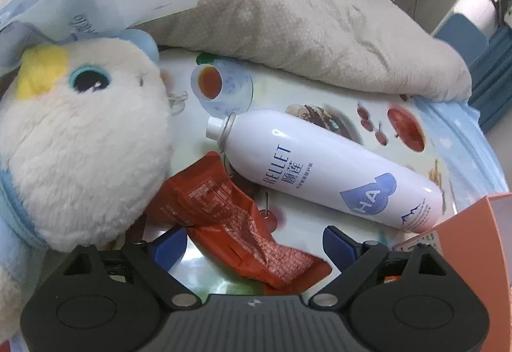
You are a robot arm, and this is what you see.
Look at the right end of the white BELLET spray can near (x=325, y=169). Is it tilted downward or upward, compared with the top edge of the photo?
Downward.

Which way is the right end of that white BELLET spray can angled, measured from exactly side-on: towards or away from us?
Away from us.

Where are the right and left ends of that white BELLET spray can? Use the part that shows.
(x=439, y=218) and (x=206, y=125)

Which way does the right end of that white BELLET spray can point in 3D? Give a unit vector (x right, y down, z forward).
x=0.94, y=0.33, z=0.12

